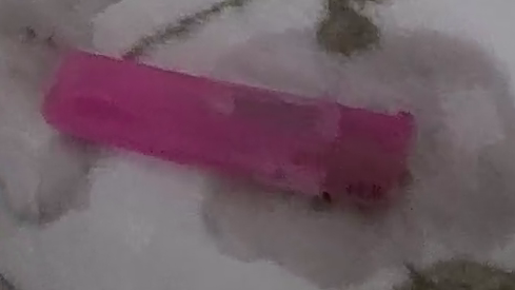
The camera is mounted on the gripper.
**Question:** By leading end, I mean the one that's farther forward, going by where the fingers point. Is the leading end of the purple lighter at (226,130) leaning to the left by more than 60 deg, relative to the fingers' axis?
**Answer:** yep

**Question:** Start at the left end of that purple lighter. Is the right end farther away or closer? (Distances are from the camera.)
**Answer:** closer

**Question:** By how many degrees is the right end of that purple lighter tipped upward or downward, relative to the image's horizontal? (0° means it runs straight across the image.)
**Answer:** 13 deg down

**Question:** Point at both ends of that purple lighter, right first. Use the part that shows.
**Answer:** (407,168) and (48,83)

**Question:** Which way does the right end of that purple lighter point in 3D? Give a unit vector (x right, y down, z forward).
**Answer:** (0.95, 0.22, -0.22)

